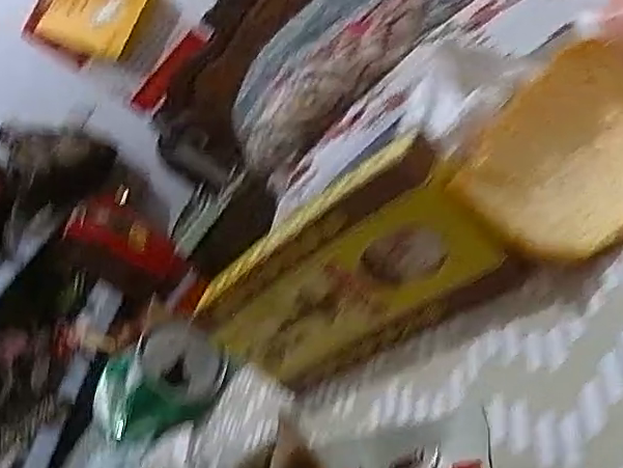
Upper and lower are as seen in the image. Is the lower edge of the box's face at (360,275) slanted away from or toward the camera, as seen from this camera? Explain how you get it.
Normal (right, down, forward): [-0.33, 0.56, -0.76]
Result: away

